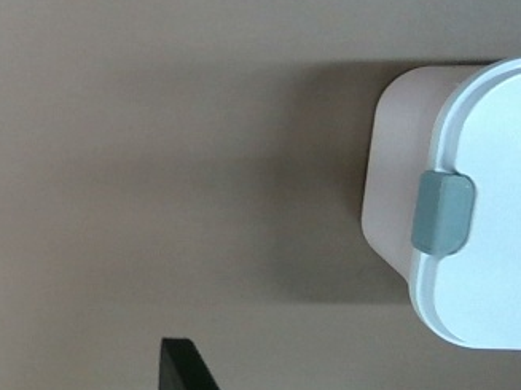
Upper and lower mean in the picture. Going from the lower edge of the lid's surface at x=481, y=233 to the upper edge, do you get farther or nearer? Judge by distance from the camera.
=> nearer
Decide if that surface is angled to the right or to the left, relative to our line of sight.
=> to the right
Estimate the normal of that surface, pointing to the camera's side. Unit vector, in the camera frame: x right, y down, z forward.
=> (0.37, 0.33, -0.87)
